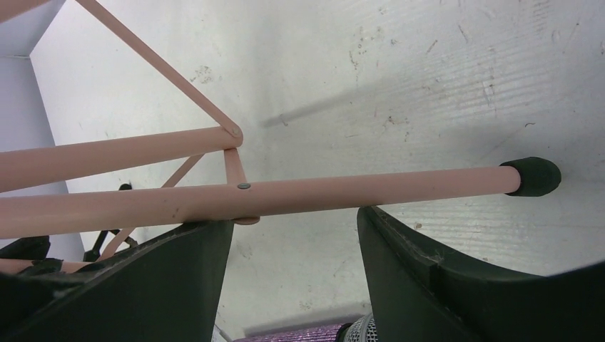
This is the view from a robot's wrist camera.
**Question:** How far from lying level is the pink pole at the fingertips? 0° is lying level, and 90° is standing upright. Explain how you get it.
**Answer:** Ends: left (0,219); right (520,178)
Axis, right to left (right, down, forward): x=-0.96, y=0.05, z=-0.29
Up: x=-0.61, y=0.20, z=-0.77
Result: 55 degrees

